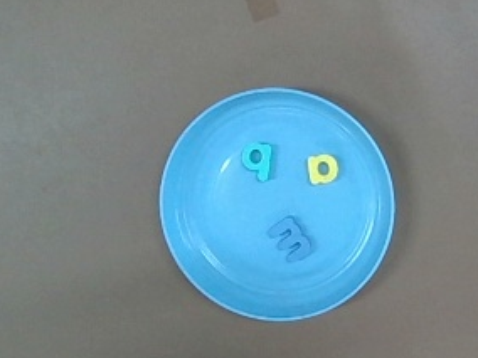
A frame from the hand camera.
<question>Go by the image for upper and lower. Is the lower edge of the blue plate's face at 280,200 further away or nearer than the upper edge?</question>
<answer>further away</answer>
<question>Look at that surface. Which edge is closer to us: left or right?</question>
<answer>the right edge</answer>
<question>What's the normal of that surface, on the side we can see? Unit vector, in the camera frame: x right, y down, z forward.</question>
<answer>[-0.21, 0.11, -0.97]</answer>
